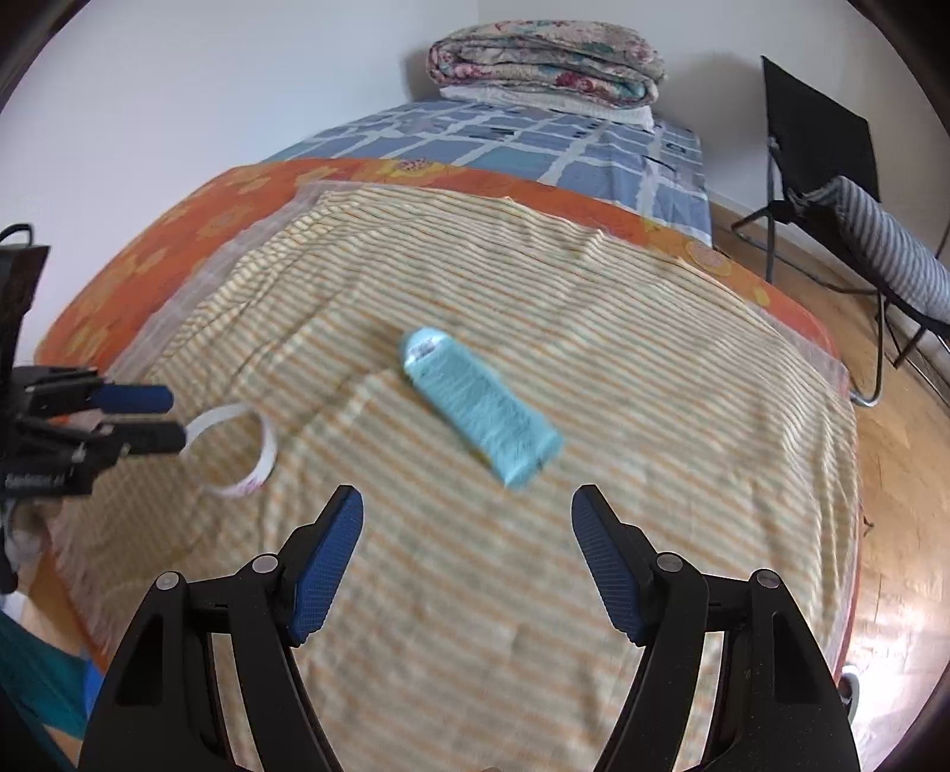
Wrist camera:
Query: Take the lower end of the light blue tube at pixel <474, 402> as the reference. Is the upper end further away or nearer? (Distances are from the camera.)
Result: Further away
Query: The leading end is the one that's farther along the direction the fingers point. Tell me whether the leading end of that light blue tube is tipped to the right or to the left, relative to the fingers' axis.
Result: To the left
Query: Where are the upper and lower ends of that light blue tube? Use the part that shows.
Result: <410, 332> and <538, 472>
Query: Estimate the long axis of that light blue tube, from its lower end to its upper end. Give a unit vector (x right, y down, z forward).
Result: (-0.64, -0.69, 0.35)
